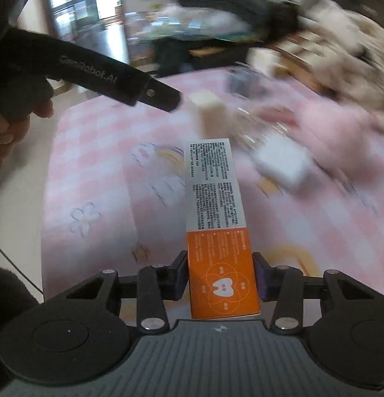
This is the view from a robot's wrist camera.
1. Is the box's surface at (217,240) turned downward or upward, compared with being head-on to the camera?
Upward.
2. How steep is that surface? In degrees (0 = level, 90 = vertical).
2 deg.
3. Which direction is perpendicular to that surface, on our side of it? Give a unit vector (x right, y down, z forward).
(-0.07, -0.53, -0.84)
